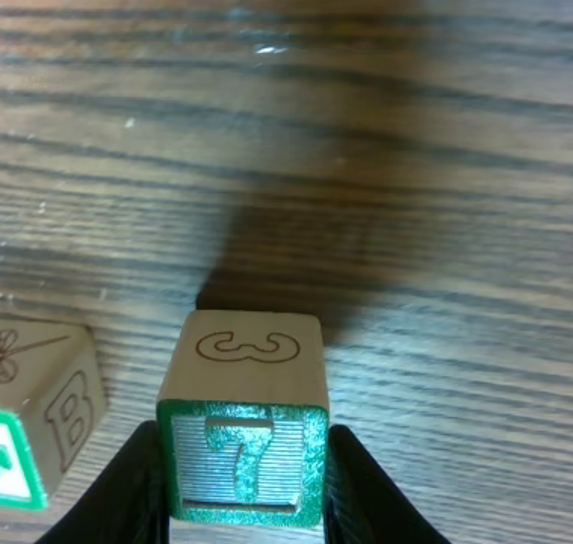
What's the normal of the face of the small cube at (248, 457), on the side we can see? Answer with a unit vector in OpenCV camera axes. [0.01, 0.36, -0.93]
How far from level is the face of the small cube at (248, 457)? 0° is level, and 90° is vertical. 9 degrees
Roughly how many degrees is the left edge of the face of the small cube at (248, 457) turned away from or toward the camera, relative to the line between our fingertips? 2 degrees away
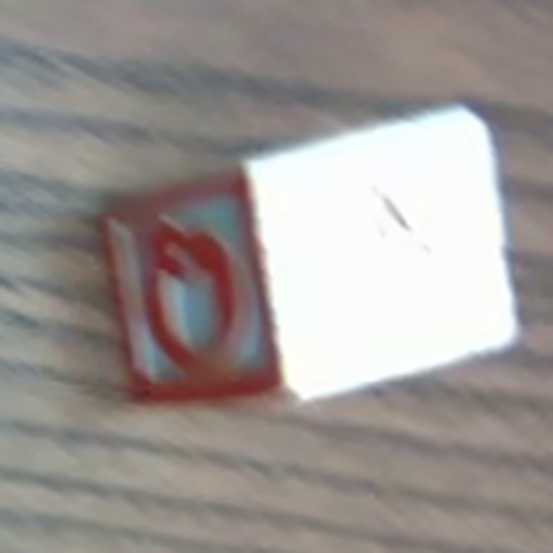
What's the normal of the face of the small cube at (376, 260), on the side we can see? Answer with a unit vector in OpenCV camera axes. [0.64, -0.09, -0.77]
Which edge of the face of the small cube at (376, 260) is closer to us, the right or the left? left
